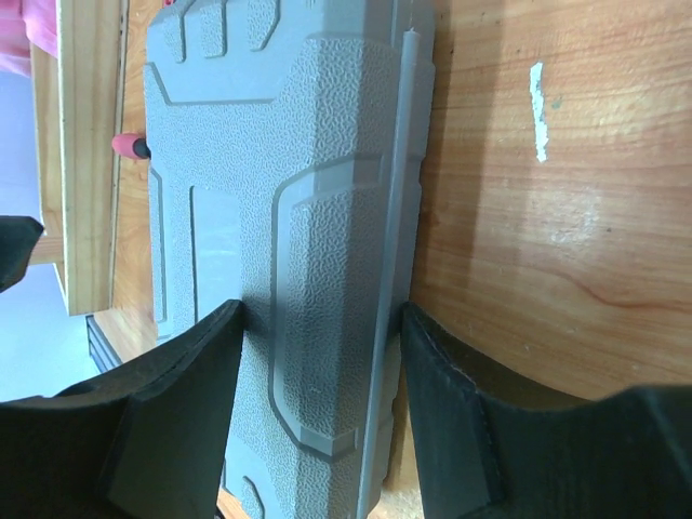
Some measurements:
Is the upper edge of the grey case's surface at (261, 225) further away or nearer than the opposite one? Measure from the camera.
nearer
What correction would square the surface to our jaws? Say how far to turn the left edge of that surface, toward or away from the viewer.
turn it toward the viewer by 41°
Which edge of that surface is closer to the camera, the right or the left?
right
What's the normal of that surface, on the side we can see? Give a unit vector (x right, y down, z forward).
(-0.65, 0.16, -0.75)
